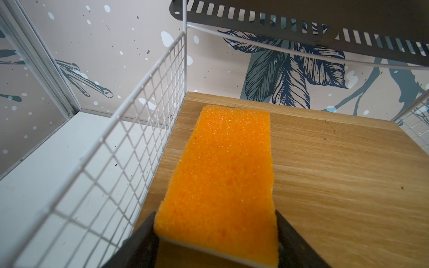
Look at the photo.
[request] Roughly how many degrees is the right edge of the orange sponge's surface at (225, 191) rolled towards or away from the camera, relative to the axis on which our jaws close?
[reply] 2° away.
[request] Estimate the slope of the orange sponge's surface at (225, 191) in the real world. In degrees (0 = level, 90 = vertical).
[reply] 6°.
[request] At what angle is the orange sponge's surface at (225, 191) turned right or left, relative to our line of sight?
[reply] 6° right.
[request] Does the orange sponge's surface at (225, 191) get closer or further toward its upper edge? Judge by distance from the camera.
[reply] Further.
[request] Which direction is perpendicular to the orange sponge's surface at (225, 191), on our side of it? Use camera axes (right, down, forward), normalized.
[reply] [0.04, -0.75, -0.67]
